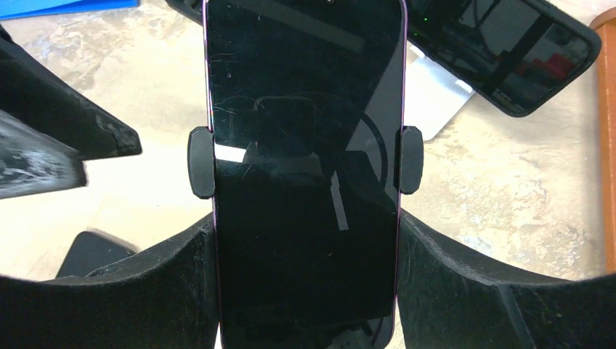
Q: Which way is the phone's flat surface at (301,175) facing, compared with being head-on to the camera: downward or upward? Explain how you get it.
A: Normal (right, down, forward): [0.09, 0.14, -0.99]
Result: Downward.
